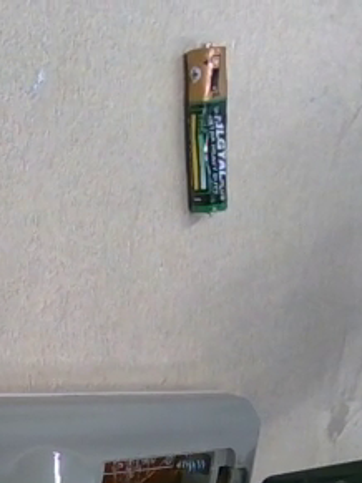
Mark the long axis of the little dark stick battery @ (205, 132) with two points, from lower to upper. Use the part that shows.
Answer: (207, 212) and (204, 45)
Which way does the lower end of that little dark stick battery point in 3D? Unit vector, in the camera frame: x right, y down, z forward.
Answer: x=0.06, y=0.99, z=0.15
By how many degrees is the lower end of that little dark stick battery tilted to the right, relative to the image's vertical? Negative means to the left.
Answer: 1
